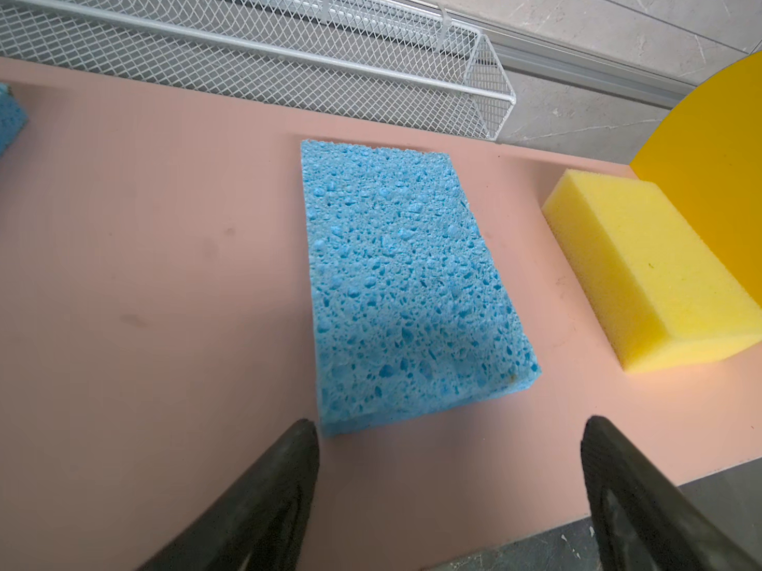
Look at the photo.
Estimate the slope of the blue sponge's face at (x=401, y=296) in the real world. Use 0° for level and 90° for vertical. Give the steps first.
Normal (right, down, forward): [0.14, -0.56, -0.82]
Up: [0.16, -0.56, -0.81]
Result: 1 degree

